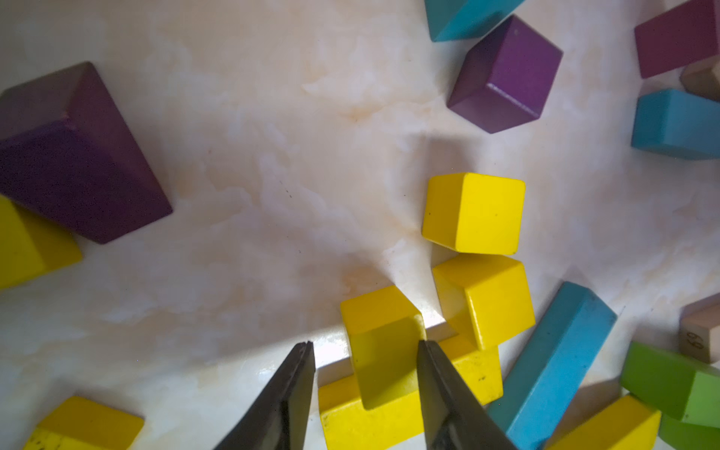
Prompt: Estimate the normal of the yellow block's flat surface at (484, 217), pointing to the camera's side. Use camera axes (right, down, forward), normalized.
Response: (0.20, 0.12, -0.97)

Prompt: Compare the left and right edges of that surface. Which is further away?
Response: The right edge

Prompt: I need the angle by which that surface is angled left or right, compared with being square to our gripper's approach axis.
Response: Right by 13 degrees

